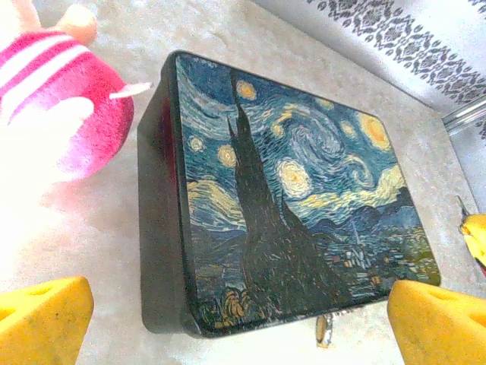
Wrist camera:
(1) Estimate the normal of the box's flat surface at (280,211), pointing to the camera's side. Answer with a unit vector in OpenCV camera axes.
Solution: [0.53, -0.39, -0.76]
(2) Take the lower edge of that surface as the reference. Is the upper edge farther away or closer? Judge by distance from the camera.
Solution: farther away
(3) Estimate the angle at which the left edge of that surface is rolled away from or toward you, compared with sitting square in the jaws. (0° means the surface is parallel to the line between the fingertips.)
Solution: toward by 31°
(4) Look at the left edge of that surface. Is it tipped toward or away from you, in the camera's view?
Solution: toward
